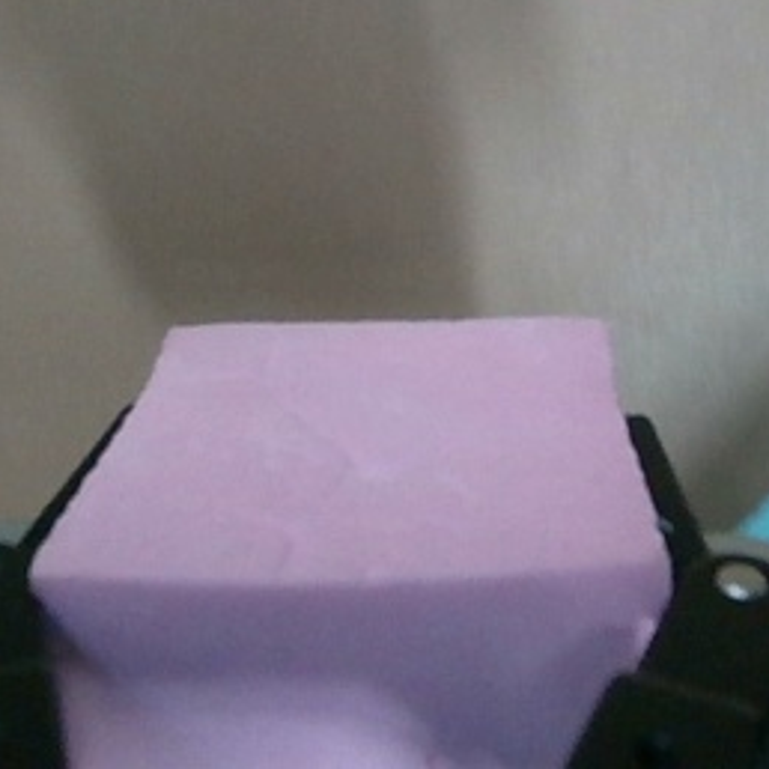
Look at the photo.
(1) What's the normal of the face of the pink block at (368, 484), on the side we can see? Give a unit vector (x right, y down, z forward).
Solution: (-0.06, -0.85, -0.53)
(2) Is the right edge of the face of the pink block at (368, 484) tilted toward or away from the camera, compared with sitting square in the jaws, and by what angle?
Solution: 1 degree toward the camera
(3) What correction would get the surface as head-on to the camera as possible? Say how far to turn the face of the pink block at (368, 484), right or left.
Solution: turn it 7 degrees right
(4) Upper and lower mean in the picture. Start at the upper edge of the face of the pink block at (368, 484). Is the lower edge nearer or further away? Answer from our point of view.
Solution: nearer
